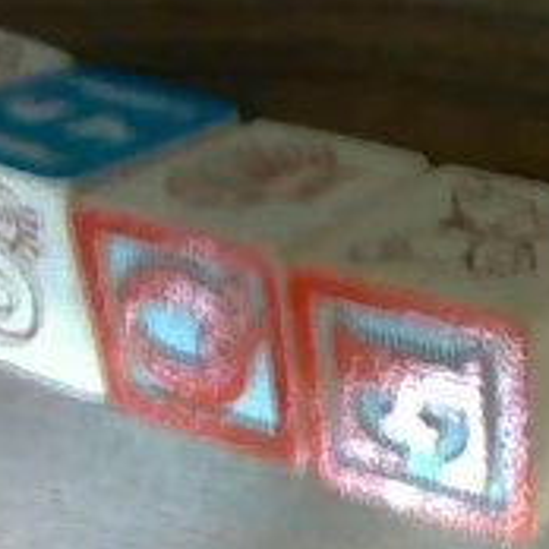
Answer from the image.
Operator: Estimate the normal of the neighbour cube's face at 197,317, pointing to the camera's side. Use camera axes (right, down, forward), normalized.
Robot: (-0.63, 0.41, -0.66)
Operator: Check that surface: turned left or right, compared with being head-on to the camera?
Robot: left
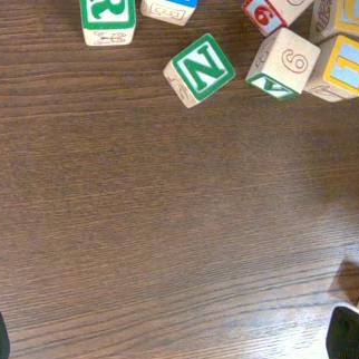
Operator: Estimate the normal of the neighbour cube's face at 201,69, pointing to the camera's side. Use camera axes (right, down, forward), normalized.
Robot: (0.15, 0.08, -0.98)
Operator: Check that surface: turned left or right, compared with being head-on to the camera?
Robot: right
